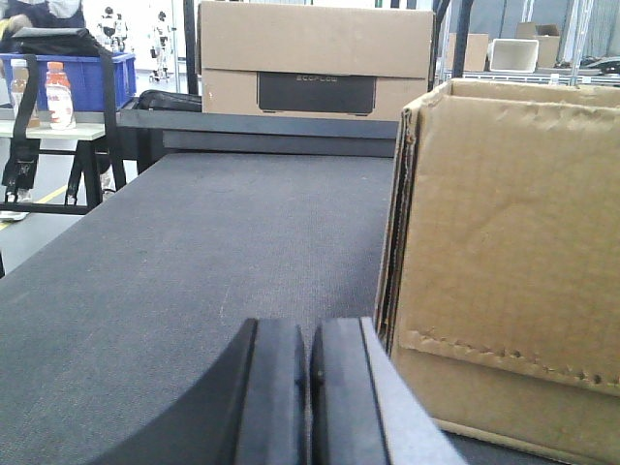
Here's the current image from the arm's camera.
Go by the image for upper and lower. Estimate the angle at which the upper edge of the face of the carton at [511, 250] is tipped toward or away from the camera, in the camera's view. 22° toward the camera
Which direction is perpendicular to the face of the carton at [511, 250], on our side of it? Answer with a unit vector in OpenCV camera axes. x=-0.29, y=0.34, z=-0.89
